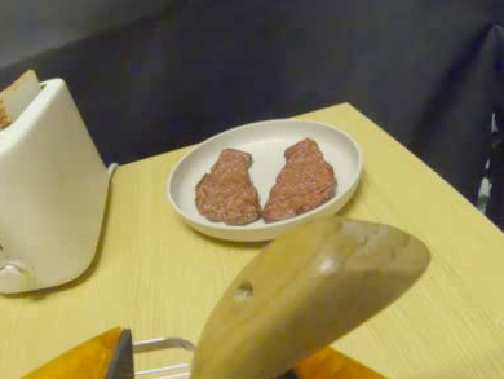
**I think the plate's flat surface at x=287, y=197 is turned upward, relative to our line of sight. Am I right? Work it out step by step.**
Normal (right, down, forward): x=-0.26, y=-0.77, z=-0.58
Result: yes

